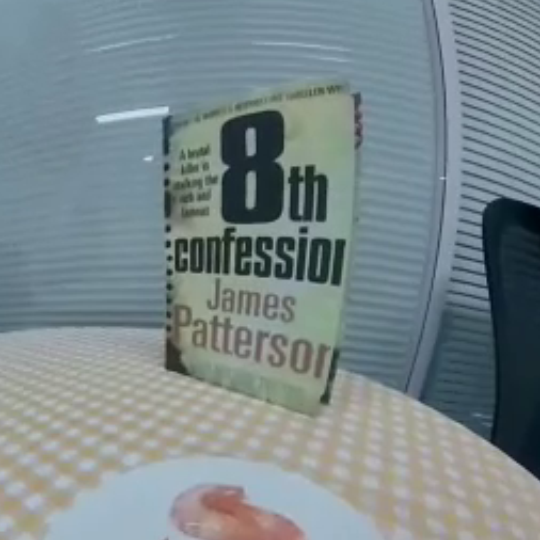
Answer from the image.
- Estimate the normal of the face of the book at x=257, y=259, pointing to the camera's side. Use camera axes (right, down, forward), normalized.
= x=-0.43, y=0.00, z=-0.90
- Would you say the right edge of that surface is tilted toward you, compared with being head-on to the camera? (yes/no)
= yes
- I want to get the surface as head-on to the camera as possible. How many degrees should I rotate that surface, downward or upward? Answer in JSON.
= {"turn": "down", "degrees": 2}
